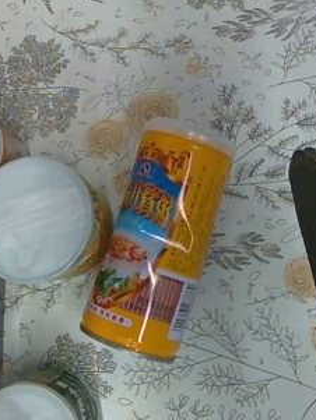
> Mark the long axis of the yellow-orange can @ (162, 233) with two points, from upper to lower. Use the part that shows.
(192, 124) and (128, 351)
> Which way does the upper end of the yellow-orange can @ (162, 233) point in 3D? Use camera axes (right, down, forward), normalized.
[0.28, -0.96, 0.05]
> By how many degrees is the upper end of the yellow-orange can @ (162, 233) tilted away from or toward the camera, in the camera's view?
away from the camera by 1°
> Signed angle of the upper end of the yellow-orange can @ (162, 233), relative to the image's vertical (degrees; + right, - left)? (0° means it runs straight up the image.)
16
